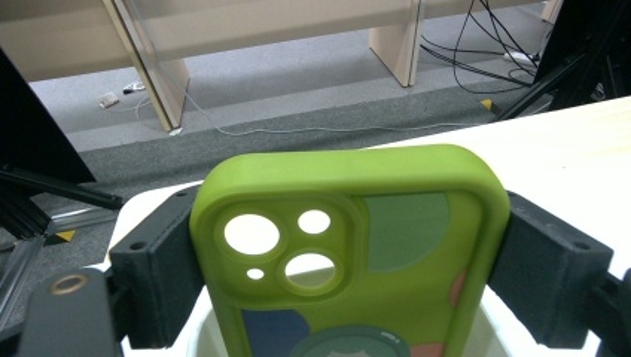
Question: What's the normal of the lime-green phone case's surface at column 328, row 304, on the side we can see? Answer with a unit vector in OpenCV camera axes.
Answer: [0.06, 0.39, -0.92]

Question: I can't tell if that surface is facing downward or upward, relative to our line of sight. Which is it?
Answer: down

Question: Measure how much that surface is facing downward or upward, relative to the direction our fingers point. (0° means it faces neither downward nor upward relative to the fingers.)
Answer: down by 6 degrees

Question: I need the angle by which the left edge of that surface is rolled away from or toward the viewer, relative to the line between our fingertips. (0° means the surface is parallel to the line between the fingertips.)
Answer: toward by 3 degrees

